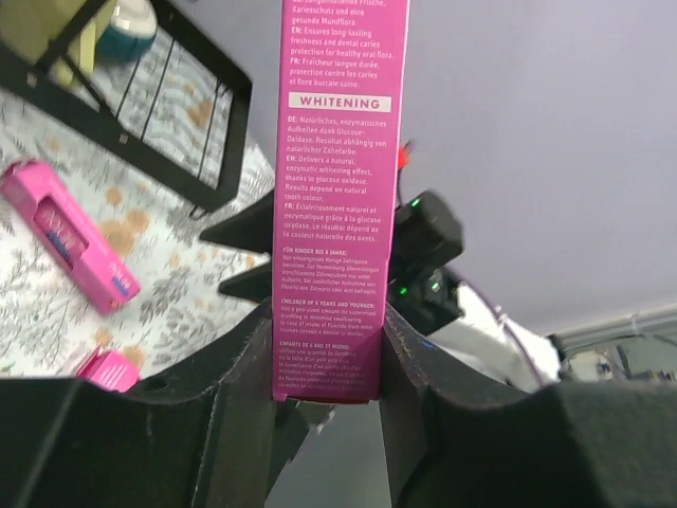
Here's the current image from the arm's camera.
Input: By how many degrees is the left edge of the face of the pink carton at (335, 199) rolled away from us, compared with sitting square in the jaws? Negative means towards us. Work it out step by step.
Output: Normal (right, down, forward): [0.00, 0.14, -0.99]
Line between the fingertips: [1.00, 0.00, 0.02]
Result: 1
